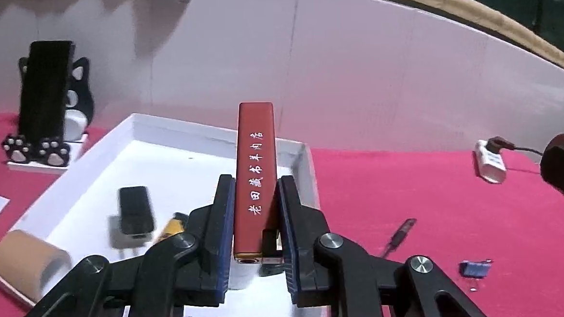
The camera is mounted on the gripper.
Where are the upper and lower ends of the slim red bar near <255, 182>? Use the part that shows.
<257, 101> and <254, 262>

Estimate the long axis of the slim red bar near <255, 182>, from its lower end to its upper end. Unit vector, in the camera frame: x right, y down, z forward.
(-0.04, -0.80, 0.60)

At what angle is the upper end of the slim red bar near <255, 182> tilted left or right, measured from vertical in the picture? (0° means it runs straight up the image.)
Right by 1 degree

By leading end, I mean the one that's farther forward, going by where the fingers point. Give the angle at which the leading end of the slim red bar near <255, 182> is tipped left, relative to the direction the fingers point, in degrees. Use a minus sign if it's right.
-2

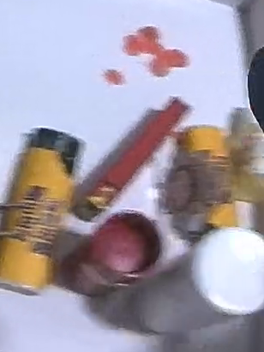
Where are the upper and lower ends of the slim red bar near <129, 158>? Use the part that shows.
<179, 97> and <77, 217>

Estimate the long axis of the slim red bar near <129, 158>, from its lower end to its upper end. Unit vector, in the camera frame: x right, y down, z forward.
(0.52, -0.67, 0.53)

